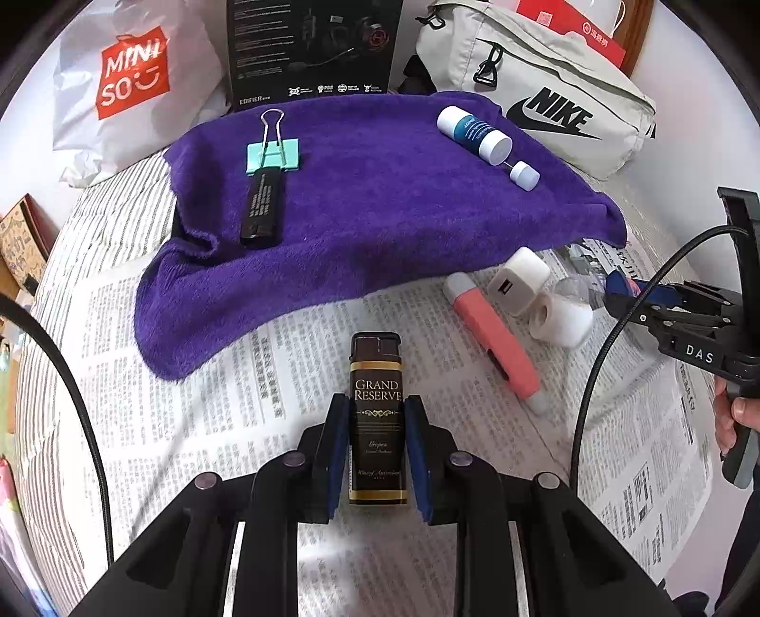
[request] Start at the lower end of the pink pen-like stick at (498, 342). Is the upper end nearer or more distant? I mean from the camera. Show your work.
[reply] Ends: upper (450, 275); lower (542, 411)
Axis, lower to upper (right, down, forward): (-0.46, -0.77, 0.44)
Result: more distant
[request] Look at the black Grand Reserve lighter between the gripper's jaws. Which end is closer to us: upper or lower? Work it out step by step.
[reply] Ends: upper (378, 332); lower (376, 505)
Axis, lower to upper (right, down, forward): (0.00, -0.86, 0.51)
Result: lower
